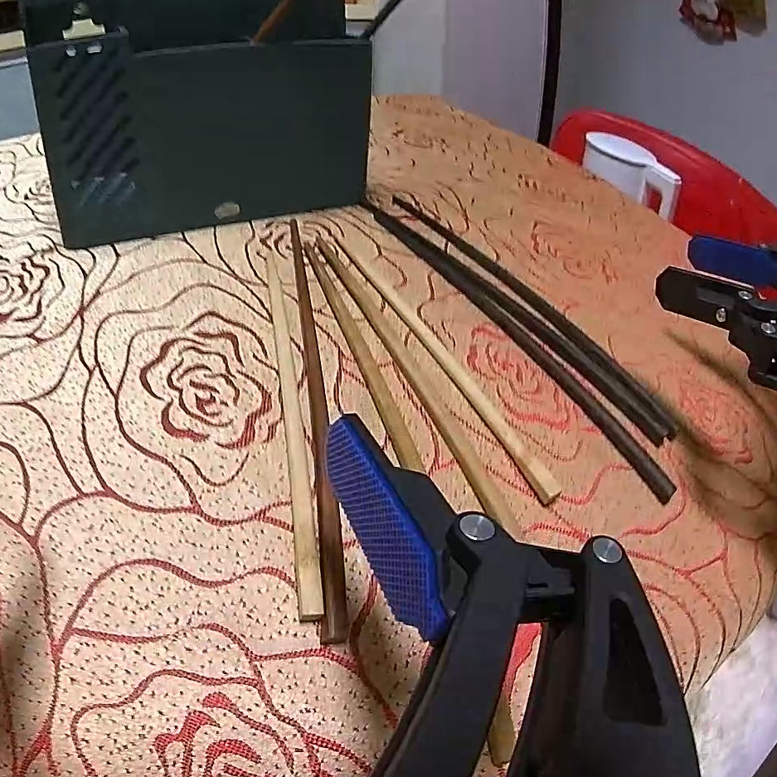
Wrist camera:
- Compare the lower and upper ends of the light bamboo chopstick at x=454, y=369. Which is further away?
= The upper end.
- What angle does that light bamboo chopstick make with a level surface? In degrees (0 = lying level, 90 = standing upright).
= 1 degree.
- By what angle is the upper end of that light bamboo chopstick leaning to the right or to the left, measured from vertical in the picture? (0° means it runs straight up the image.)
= 39 degrees to the left.
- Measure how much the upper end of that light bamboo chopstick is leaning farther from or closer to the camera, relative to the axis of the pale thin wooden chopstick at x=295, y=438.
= 7 degrees closer to the camera.
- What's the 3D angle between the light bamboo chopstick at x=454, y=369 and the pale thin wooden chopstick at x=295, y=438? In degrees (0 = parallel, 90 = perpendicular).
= 14 degrees.
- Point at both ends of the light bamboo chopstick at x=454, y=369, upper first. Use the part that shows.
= x=342, y=245 and x=553, y=501
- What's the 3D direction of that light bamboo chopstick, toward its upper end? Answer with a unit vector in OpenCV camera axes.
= (-0.47, -0.65, 0.59)
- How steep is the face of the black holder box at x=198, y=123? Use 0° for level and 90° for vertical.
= 89 degrees.
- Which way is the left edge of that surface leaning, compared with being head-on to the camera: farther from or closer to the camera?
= Closer to the camera.
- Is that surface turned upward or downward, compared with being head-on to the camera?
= Downward.
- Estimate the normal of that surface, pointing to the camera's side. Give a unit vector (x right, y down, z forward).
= (0.48, 0.68, -0.56)
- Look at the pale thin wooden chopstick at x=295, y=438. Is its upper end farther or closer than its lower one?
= Farther.
